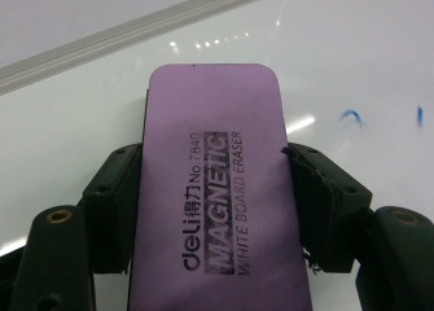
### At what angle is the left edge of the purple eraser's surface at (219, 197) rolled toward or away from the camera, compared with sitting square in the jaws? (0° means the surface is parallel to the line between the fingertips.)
0 degrees

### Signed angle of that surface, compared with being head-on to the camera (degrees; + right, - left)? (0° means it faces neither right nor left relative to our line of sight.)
6

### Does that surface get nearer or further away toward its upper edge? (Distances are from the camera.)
Further away

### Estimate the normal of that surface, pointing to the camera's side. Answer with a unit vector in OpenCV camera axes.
(0.09, -0.42, -0.90)

